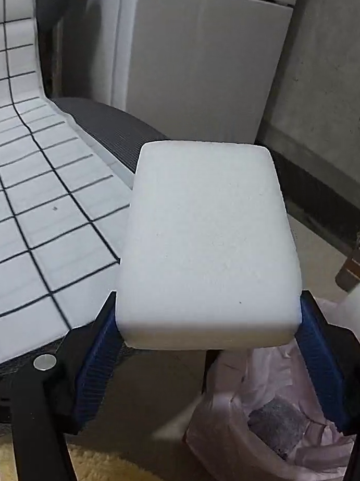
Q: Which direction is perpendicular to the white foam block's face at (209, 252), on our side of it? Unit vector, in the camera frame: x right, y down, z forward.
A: x=-0.04, y=-0.60, z=-0.80
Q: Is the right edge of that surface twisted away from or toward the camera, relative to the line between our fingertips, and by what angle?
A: Away from the camera by 1°
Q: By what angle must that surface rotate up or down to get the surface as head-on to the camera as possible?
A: Turn it down by 35°
